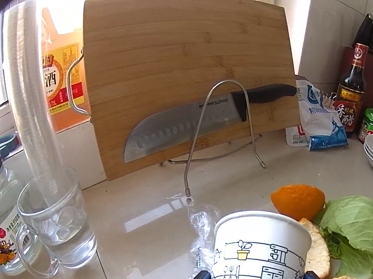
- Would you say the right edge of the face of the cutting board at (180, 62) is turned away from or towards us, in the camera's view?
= away
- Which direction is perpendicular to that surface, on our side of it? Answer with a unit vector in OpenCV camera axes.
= [0.41, -0.02, -0.91]
